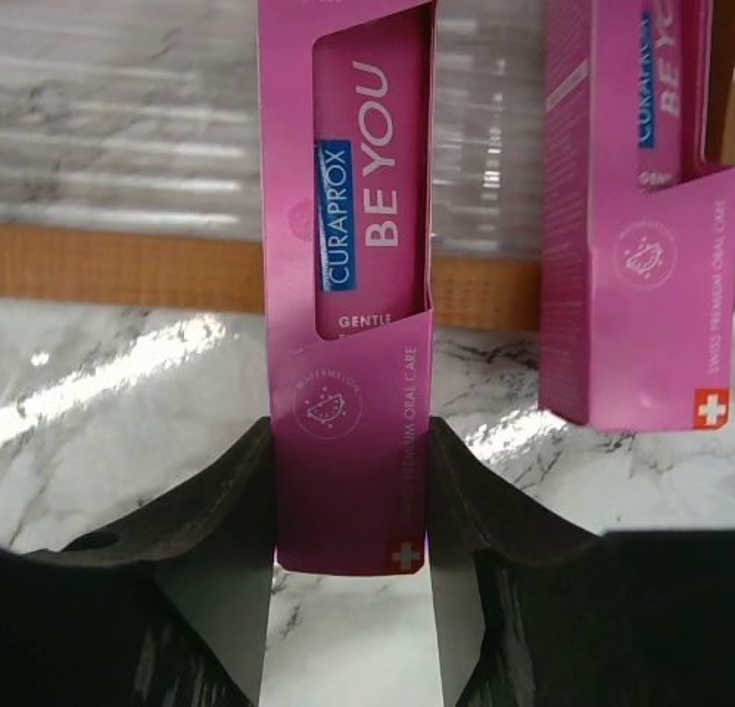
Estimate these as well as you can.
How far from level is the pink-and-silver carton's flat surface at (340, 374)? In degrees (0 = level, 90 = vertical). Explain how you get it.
Normal (right, down, forward): [0.08, 0.17, -0.98]
Up: [0.07, 0.11, -0.99]
Result: 3°
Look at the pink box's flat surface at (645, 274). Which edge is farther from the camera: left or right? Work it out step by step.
Normal (right, down, forward): [0.07, 0.07, -0.99]
Result: Right
